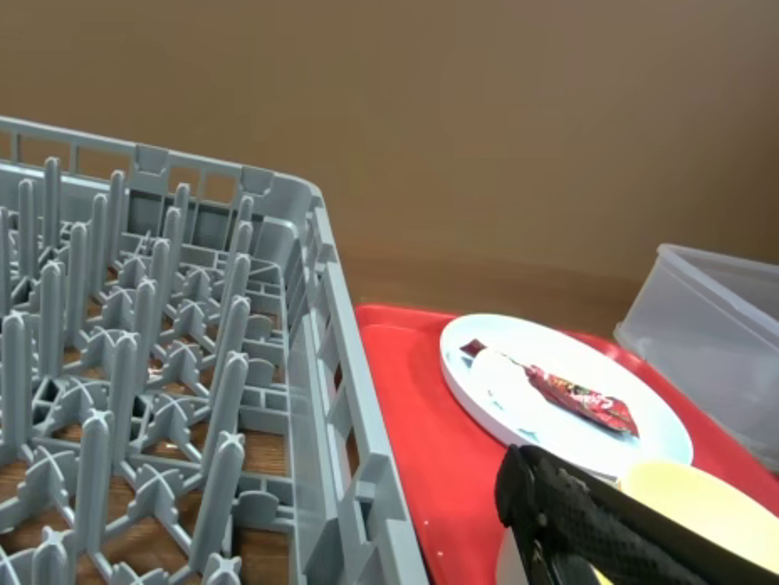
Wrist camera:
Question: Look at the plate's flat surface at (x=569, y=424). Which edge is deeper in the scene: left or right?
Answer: right

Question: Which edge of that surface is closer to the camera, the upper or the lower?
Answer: lower

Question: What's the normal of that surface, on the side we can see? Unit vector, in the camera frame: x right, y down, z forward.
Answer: (0.27, -0.82, -0.51)

